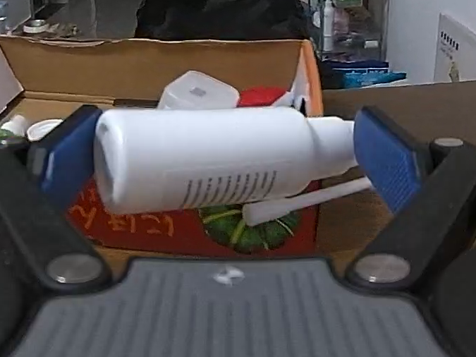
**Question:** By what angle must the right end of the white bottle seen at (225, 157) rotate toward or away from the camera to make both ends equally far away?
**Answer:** Turn it toward the camera by 28 degrees

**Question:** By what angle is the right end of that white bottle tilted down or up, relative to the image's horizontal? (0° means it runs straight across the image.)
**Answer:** Up by 5 degrees

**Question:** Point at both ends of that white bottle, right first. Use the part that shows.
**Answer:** (355, 142) and (94, 165)

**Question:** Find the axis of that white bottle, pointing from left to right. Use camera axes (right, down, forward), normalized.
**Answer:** [0.88, -0.10, 0.46]

